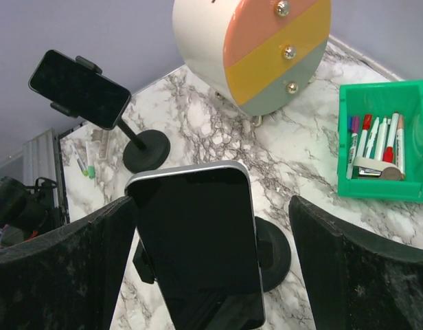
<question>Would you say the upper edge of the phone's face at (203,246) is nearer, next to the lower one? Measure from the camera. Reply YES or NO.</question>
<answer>YES</answer>
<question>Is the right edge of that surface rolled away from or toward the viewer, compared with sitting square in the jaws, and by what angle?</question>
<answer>2° away from the viewer</answer>
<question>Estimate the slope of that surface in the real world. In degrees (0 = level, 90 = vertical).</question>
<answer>61°</answer>
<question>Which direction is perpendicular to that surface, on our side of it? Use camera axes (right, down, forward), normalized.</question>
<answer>(0.00, 0.45, -0.89)</answer>
